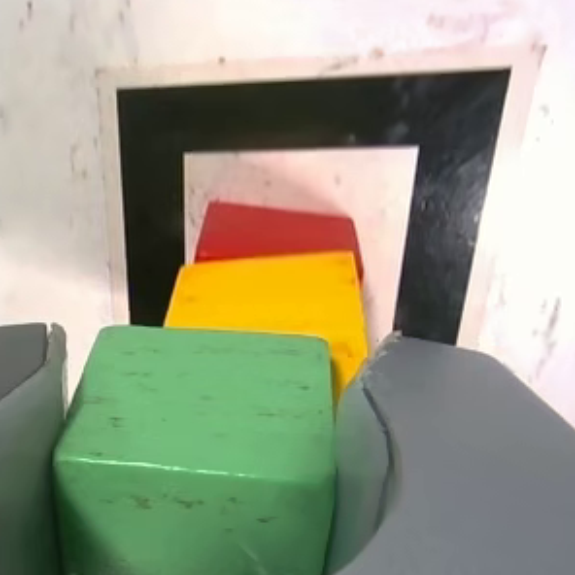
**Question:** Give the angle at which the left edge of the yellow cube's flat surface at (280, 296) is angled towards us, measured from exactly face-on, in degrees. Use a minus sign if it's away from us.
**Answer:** -7

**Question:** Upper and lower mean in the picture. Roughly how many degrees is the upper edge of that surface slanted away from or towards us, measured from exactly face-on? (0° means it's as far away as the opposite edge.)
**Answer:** 63° away

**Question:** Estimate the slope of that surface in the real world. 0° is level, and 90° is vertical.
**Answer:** 88°

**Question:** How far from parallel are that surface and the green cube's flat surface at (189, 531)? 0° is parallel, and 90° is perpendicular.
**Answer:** 86°

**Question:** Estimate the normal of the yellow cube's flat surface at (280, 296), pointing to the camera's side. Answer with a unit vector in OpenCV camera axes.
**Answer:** (-0.05, -0.89, -0.44)

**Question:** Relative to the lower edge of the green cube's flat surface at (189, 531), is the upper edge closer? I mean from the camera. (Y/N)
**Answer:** Y

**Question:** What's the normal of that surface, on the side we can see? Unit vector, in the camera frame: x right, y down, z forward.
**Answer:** (0.01, 0.37, -0.93)

